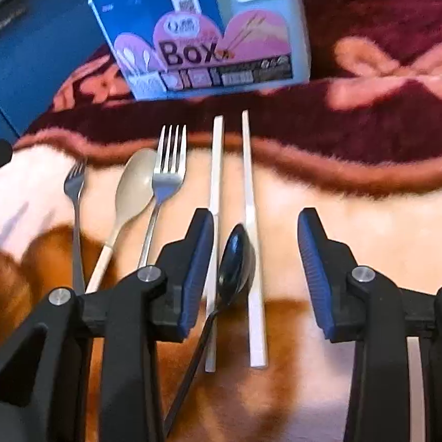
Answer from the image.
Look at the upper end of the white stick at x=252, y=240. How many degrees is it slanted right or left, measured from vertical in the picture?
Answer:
left by 4°
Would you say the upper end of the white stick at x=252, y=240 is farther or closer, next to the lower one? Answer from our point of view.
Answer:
farther
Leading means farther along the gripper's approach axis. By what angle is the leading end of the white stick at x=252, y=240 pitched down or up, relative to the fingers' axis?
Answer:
up by 26°
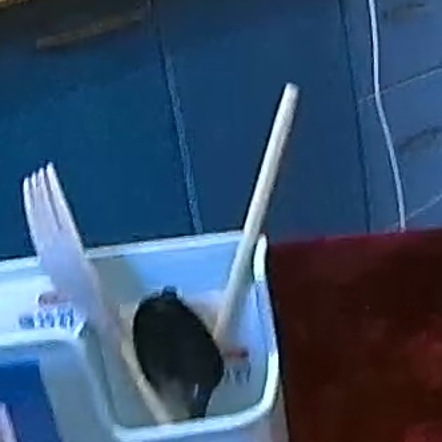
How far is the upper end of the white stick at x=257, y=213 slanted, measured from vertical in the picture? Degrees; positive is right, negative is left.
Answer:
16
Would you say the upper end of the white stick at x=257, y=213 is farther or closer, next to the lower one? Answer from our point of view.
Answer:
closer
